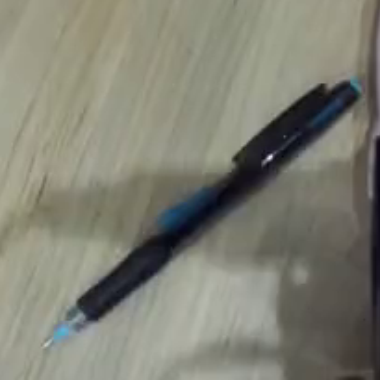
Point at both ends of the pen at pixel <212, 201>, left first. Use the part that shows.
<45, 348> and <353, 78>
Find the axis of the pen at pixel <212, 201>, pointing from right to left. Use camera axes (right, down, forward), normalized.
[-0.76, 0.65, 0.04]
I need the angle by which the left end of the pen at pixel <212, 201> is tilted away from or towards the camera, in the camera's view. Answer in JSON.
{"direction": "away", "degrees": 2}
